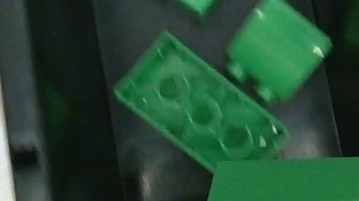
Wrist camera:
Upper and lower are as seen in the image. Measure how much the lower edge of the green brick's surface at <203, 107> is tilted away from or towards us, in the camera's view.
Towards by 2°

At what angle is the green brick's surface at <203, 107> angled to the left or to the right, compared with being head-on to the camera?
Left by 2°

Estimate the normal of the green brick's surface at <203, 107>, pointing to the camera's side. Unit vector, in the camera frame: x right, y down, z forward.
x=-0.09, y=-0.06, z=-0.99

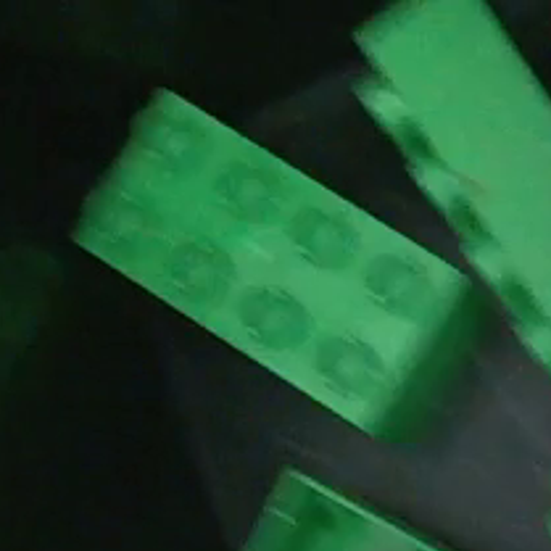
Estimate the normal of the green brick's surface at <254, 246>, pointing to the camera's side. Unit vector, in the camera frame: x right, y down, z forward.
x=-0.46, y=-0.27, z=-0.85

